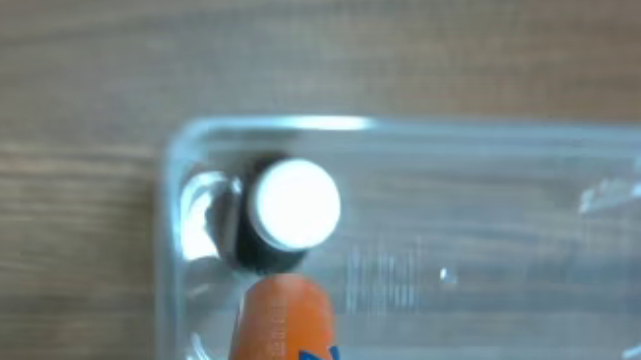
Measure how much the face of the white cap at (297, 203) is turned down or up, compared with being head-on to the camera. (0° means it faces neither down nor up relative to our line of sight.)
0°
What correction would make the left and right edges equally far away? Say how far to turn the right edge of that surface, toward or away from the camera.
Turn it toward the camera by 11°
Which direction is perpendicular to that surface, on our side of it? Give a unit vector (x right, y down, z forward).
(0.22, -0.03, -0.98)
